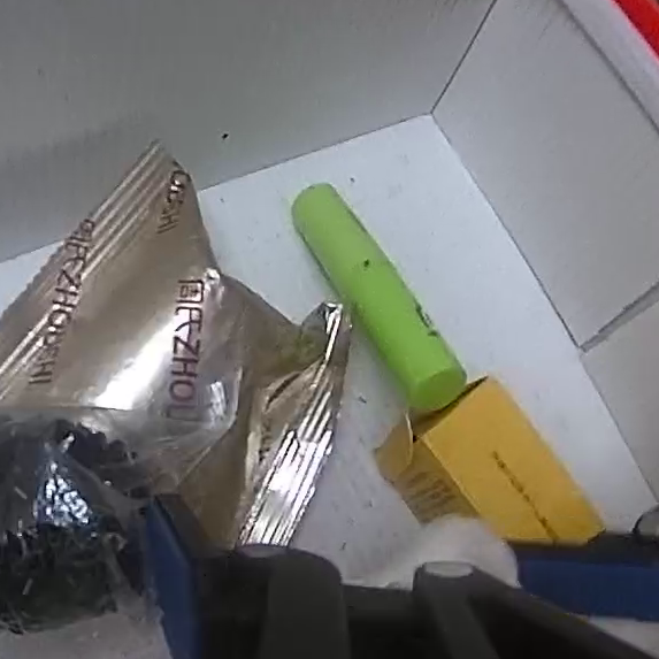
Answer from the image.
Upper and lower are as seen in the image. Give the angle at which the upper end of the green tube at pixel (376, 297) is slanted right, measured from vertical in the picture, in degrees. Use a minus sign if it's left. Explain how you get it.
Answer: Ends: upper (300, 191); lower (448, 405)
Result: -35
